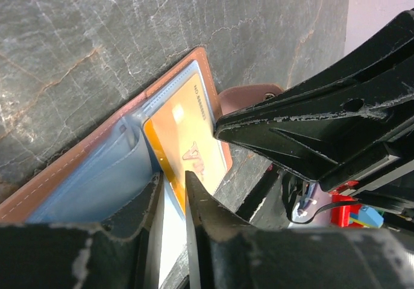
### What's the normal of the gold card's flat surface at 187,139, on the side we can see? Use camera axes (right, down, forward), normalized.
(0.82, 0.14, -0.55)

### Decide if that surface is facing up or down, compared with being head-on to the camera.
Down.

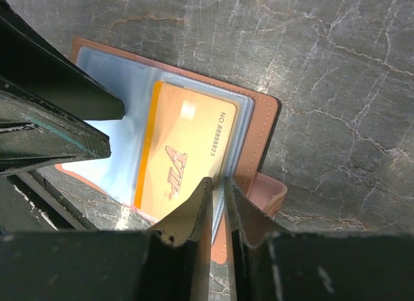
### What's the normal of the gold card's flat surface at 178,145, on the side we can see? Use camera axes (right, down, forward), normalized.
(-0.49, 0.10, -0.87)

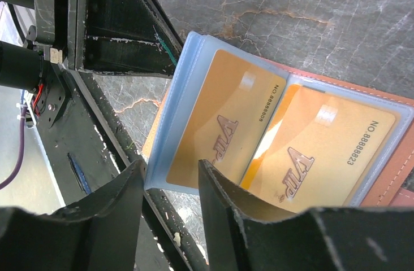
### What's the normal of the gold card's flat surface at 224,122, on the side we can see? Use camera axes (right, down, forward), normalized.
(0.47, 0.36, -0.81)

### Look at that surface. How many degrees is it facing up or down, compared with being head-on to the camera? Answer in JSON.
{"direction": "down", "degrees": 22}

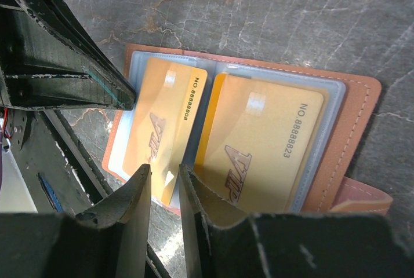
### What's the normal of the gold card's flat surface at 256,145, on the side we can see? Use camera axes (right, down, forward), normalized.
(-0.55, 0.08, -0.83)

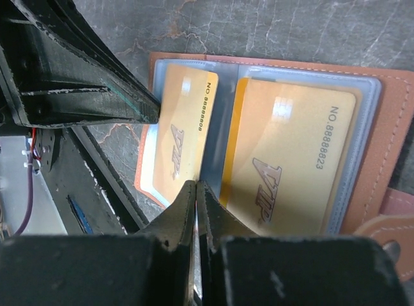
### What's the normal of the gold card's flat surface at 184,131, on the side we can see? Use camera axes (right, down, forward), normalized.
(-0.74, 0.03, -0.67)

